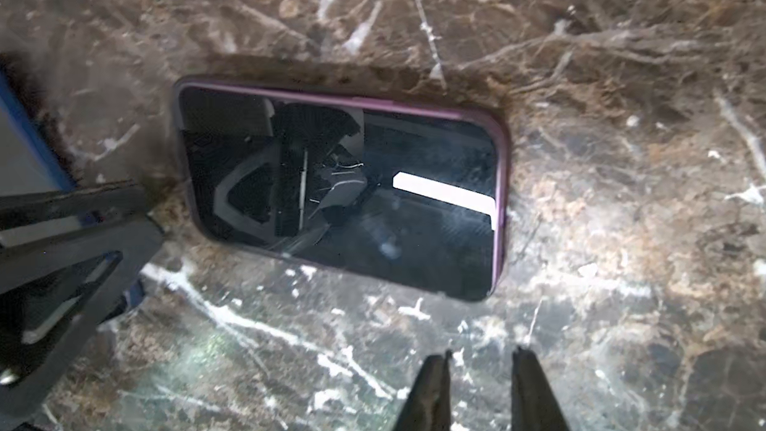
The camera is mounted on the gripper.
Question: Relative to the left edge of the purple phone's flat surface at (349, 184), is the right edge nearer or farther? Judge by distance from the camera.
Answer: nearer

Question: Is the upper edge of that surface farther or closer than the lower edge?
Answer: closer

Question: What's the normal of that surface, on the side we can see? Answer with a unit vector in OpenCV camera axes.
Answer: x=-0.43, y=0.44, z=-0.79

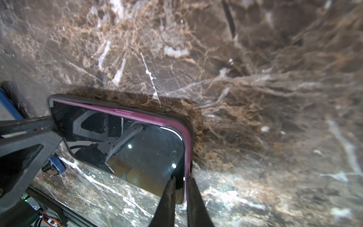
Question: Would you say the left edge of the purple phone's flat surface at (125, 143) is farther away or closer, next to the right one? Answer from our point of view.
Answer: farther away

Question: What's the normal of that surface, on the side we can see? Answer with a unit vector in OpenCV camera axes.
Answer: x=-0.36, y=0.39, z=-0.85

